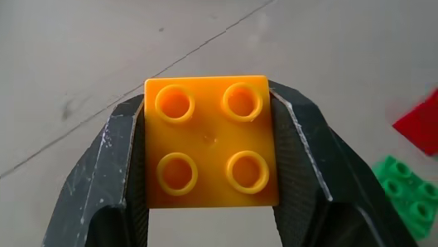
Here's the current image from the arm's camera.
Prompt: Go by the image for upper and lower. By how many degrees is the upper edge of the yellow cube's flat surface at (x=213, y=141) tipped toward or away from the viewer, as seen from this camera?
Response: 8° away

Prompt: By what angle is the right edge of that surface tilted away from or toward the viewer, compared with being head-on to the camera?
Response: 5° away

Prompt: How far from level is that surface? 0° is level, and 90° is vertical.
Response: 23°

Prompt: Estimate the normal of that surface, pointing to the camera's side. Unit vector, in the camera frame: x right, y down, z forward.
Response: [0.10, -0.20, -0.98]

